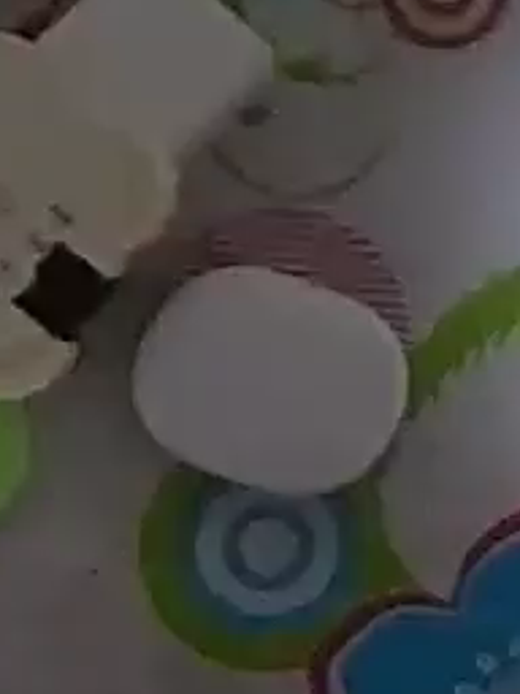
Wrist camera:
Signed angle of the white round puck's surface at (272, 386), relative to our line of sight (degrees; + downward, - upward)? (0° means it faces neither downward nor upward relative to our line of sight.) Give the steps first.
Normal (right, down, forward): (-0.06, -0.03, -1.00)
Result: 0
